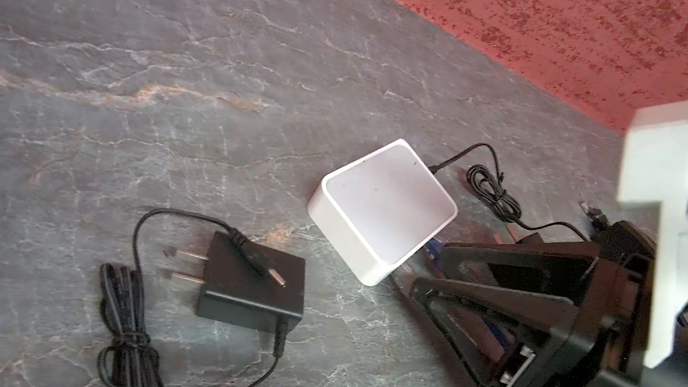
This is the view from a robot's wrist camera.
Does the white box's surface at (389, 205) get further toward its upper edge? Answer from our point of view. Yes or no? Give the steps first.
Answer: Normal (right, down, forward): (0.49, -0.61, -0.62)
Result: yes
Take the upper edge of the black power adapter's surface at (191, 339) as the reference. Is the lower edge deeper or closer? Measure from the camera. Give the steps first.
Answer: Normal (right, down, forward): (0.49, -0.62, -0.62)
Result: closer
